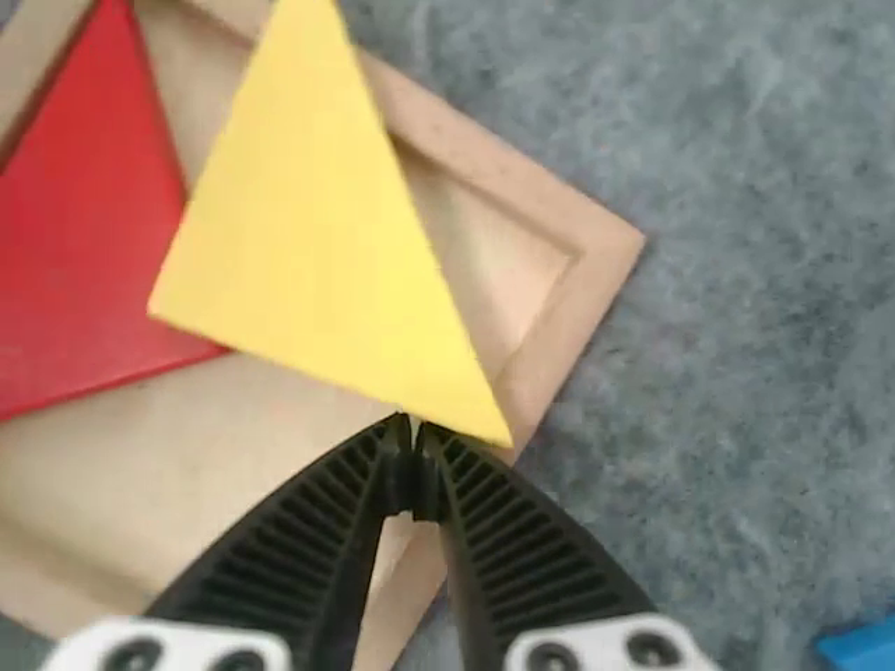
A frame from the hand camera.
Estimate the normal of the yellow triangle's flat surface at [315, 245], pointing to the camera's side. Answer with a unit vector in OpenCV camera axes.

x=0.08, y=0.07, z=-0.99

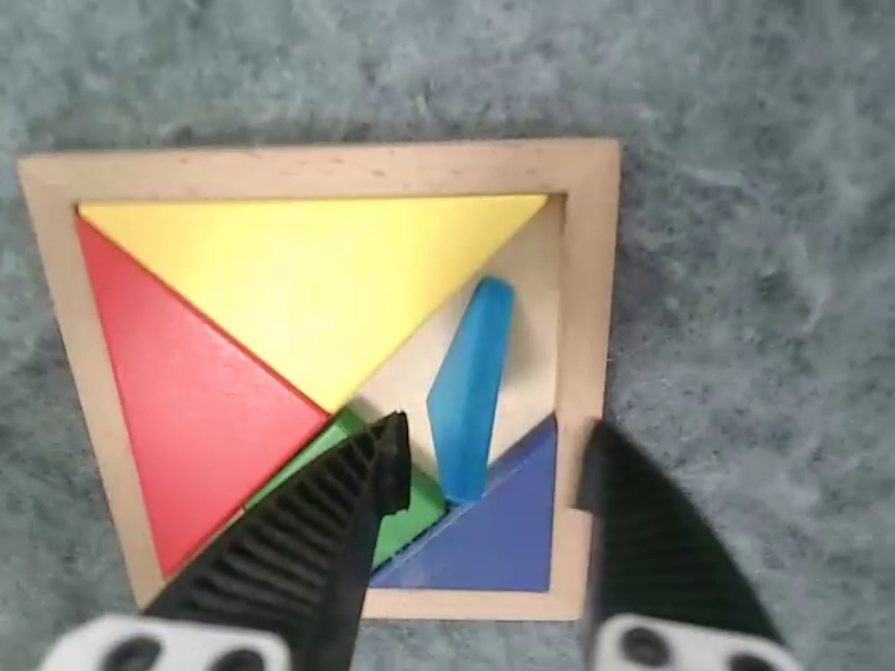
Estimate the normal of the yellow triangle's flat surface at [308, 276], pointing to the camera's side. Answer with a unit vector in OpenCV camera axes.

x=-0.07, y=0.33, z=-0.94

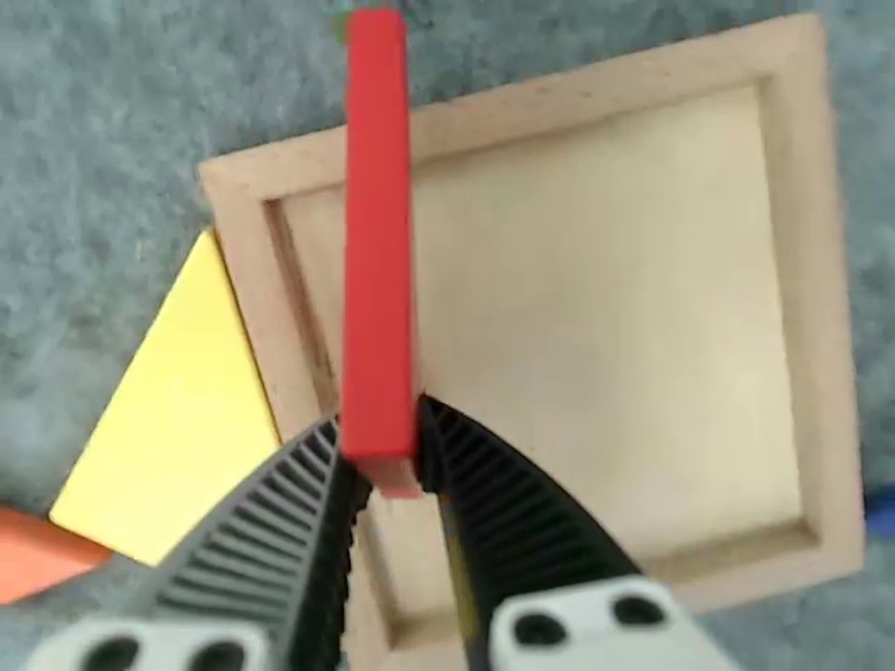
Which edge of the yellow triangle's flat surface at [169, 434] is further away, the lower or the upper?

lower

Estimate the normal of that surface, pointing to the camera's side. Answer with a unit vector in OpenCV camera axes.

x=-0.02, y=0.20, z=-0.98

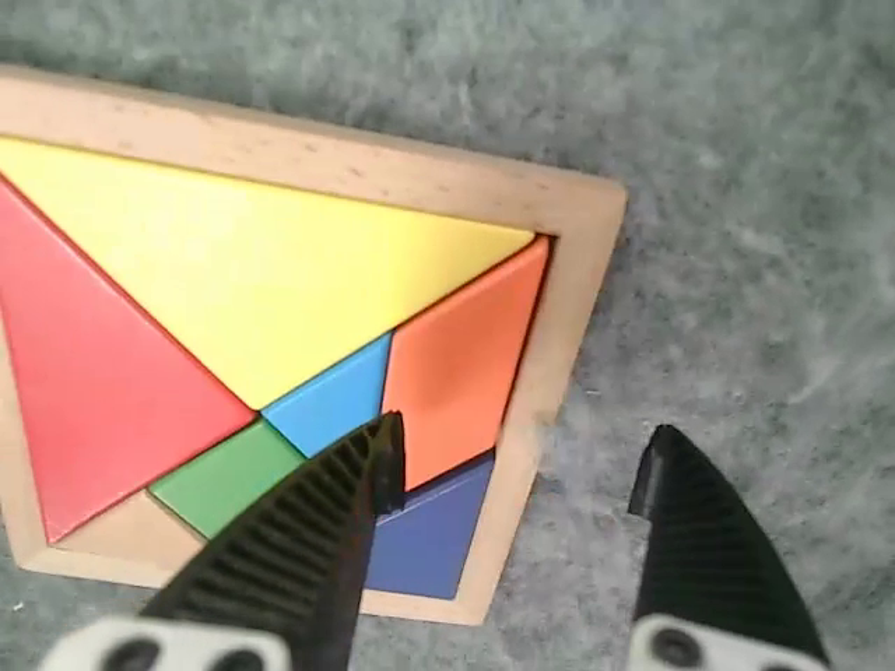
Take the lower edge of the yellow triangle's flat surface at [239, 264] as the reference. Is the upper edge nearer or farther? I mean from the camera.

nearer

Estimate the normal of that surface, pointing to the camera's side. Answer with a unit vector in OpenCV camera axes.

x=-0.04, y=0.47, z=-0.88

